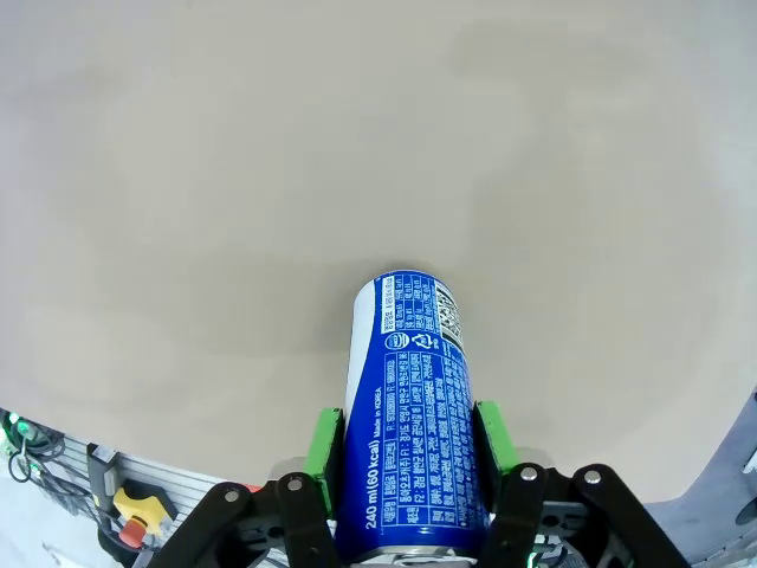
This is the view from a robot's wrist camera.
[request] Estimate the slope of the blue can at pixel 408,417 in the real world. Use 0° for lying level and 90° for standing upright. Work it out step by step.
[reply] Ends: upper 410,271; lower 403,563
Axis, lower to upper (right, down, forward): (0.07, -0.52, 0.85)
Up: (-0.10, 0.45, -0.89)
Result: 85°
